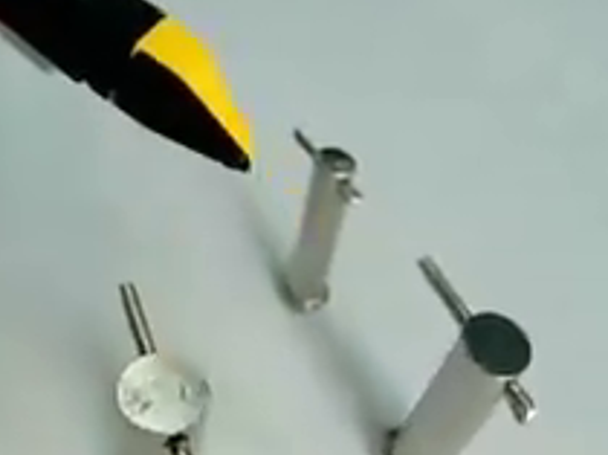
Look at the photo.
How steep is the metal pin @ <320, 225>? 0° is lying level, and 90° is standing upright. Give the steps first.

Ends: lower <297, 308>; upper <341, 141>
Axis, upper to lower (right, down, forward): x=-0.17, y=0.72, z=0.67
Up: x=0.16, y=-0.74, z=-0.66
Result: 89 degrees

